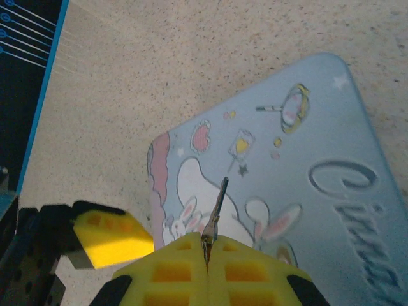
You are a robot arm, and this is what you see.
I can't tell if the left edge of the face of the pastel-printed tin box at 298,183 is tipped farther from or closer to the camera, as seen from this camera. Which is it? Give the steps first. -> Normal (right, down, forward): x=-0.63, y=-0.16, z=-0.76
Result: Farther.
